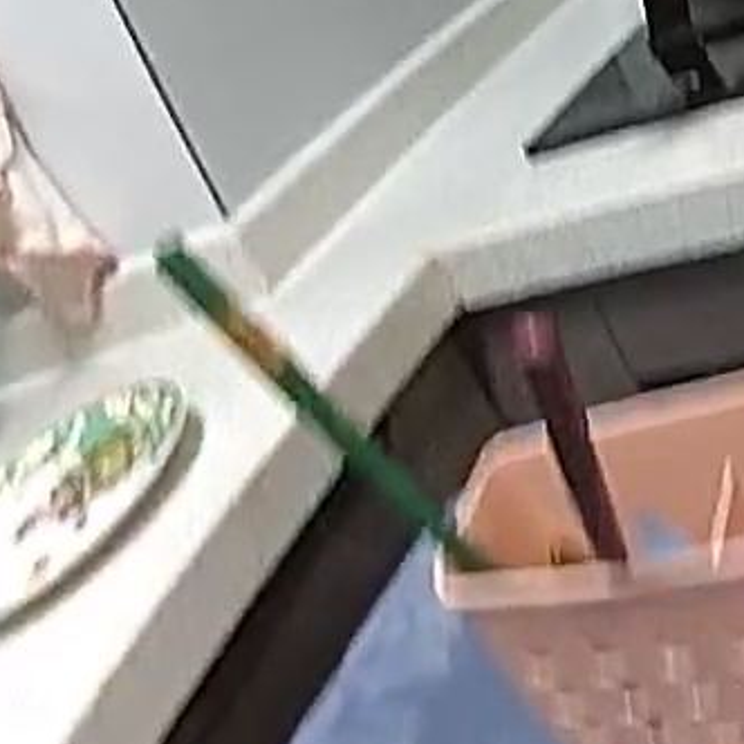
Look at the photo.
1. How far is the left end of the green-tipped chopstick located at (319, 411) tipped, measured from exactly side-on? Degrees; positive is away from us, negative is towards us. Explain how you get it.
Ends: left (158, 245); right (487, 573)
Axis, right to left (right, down, forward): x=-0.67, y=-0.67, z=-0.33
Result: -19
